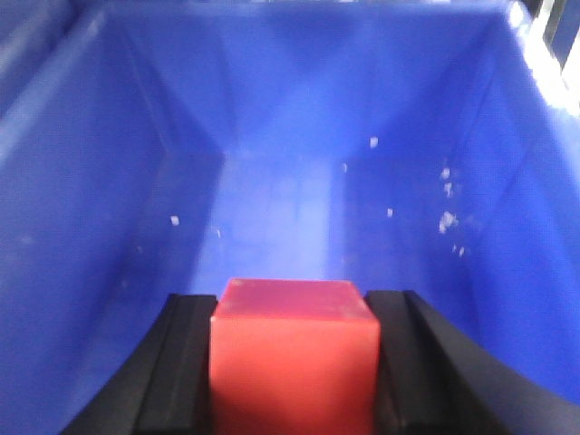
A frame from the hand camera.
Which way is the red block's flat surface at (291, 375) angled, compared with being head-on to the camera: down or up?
down
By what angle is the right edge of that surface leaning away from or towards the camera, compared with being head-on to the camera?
away by 3 degrees
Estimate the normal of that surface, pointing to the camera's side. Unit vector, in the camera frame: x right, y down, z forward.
[0.04, 0.08, -1.00]
